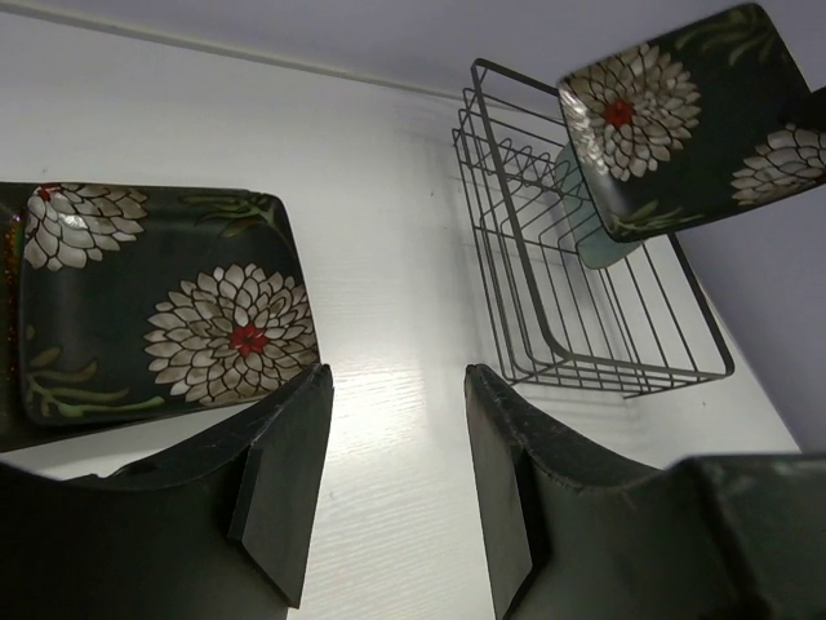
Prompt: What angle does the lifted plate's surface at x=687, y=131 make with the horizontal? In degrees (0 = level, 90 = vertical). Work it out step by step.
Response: Normal (right, down, forward): x=-0.32, y=-0.19, z=-0.93
Up: x=0.44, y=-0.51, z=-0.74
Result: 50 deg

